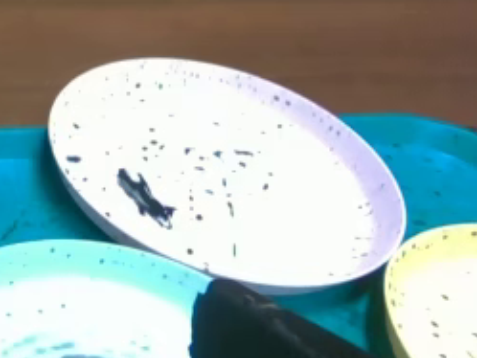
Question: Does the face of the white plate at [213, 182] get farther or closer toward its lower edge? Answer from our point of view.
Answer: closer

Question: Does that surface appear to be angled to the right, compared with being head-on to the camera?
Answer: yes

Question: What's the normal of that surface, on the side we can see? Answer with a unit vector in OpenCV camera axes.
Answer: x=0.31, y=-0.71, z=-0.63

